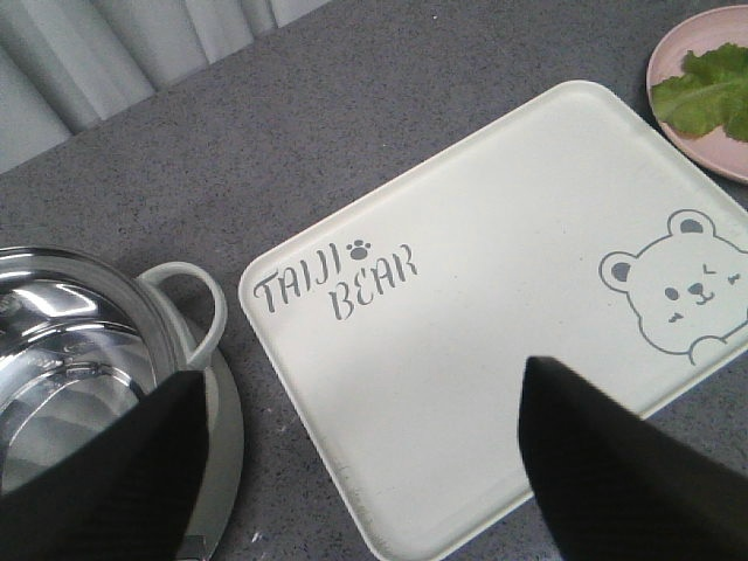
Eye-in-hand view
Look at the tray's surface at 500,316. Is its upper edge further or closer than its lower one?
Further.
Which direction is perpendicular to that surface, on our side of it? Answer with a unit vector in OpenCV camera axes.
x=-0.10, y=-0.41, z=-0.91
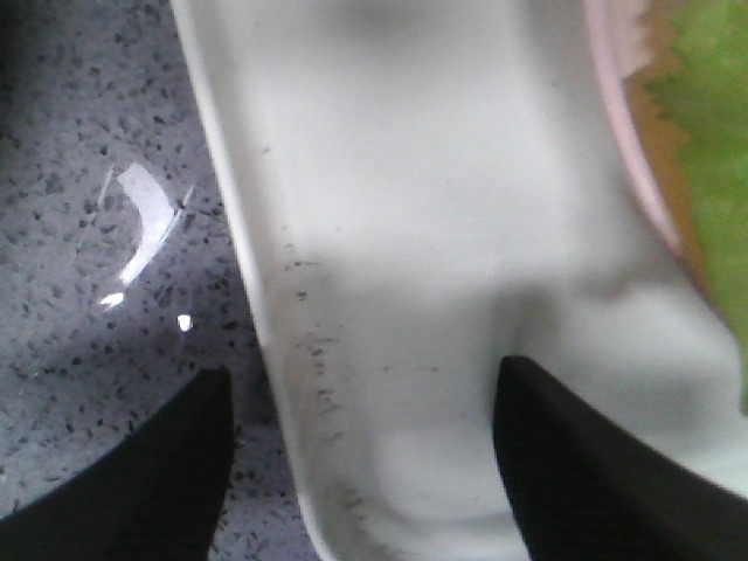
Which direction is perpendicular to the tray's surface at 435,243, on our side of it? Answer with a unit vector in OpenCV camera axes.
x=-0.02, y=0.16, z=-0.99
